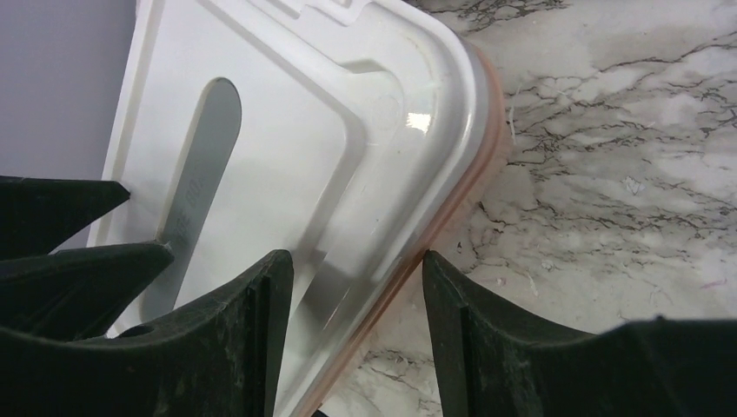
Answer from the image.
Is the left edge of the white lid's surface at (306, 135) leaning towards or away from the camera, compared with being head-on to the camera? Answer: Away from the camera.
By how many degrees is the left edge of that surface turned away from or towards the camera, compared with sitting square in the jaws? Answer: Away from the camera by 35°.
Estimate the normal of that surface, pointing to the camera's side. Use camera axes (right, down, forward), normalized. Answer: (-0.59, 0.06, -0.80)
